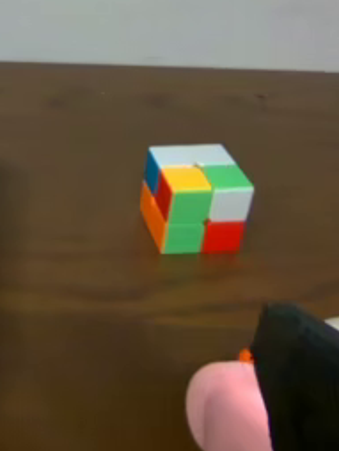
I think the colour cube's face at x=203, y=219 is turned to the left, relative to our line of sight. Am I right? no
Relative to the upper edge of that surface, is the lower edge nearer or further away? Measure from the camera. further away
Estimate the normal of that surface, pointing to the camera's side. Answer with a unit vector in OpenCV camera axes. [0.25, 0.64, -0.73]
